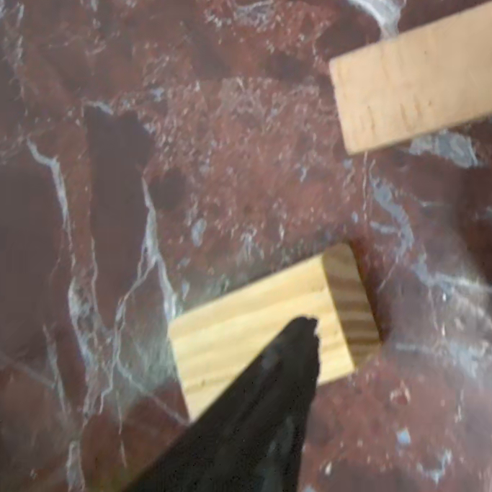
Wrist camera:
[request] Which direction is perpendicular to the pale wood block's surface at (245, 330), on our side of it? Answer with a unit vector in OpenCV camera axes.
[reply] (-0.69, 0.22, -0.69)
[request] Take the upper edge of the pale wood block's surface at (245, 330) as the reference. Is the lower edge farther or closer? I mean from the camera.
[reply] farther
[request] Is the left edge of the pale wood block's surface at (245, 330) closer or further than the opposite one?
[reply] further
